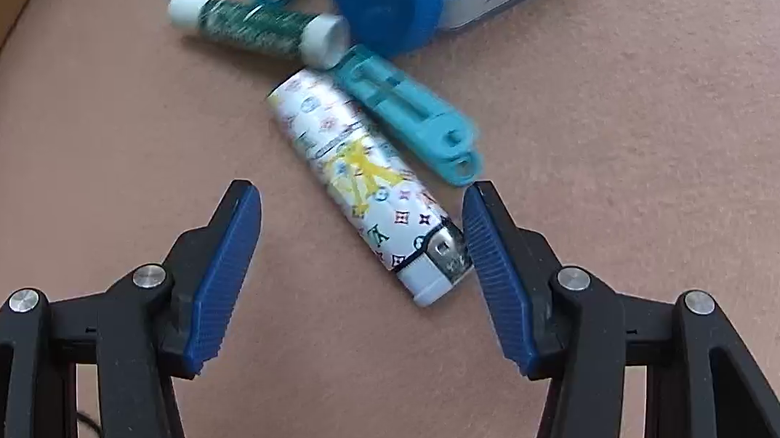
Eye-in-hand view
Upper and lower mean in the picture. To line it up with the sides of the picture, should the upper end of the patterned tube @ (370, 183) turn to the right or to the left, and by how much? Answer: turn it 38 degrees to the right
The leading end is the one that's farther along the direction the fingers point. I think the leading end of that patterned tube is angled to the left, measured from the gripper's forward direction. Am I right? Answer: yes
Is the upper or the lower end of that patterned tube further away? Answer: the upper end
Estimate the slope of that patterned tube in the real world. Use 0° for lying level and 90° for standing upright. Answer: 2 degrees
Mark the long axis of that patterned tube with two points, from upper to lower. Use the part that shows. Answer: (289, 78) and (454, 286)
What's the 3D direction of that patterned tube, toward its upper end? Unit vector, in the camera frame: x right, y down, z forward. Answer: (-0.61, -0.78, 0.14)
